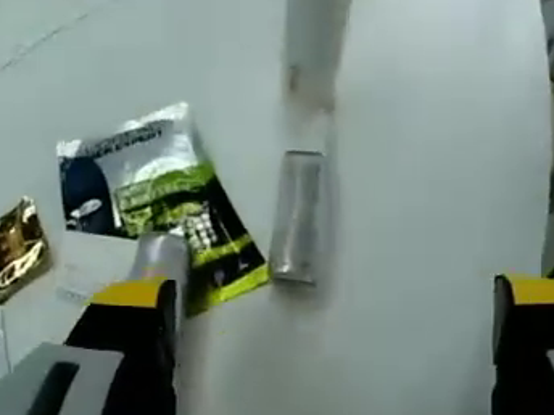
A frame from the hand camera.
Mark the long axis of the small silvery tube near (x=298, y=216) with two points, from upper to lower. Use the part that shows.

(x=302, y=150) and (x=295, y=282)

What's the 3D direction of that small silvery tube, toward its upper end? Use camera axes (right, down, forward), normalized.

(0.09, -0.87, 0.49)

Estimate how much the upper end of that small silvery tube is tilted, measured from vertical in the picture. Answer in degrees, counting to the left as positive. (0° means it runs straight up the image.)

-3

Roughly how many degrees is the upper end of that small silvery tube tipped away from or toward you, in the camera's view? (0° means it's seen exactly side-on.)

29 degrees away

